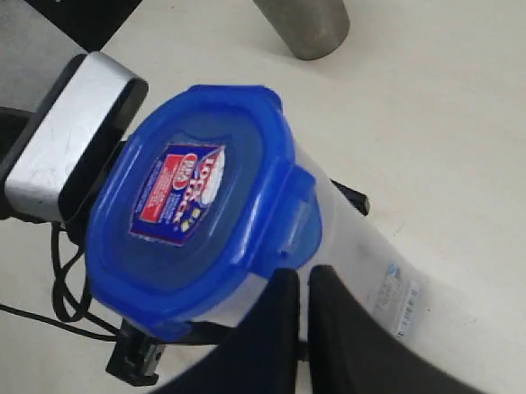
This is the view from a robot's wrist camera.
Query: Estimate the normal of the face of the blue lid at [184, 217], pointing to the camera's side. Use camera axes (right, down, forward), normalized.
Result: x=-0.53, y=-0.39, z=-0.75
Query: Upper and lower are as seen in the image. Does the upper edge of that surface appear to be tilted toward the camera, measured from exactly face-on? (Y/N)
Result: N
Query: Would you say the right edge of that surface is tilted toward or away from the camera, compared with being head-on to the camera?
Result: Toward.
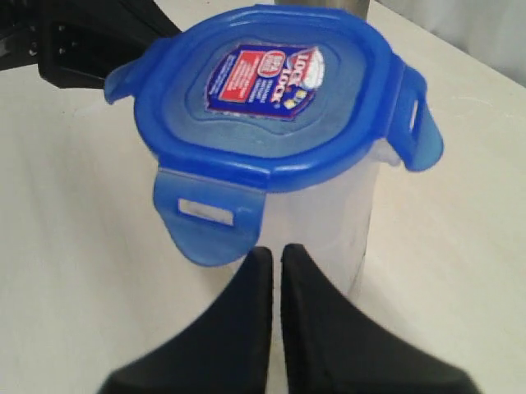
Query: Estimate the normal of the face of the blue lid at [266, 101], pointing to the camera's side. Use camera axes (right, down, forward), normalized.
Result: x=-0.14, y=-0.58, z=-0.80
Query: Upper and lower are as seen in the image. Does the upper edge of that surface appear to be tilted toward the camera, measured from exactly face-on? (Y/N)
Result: N
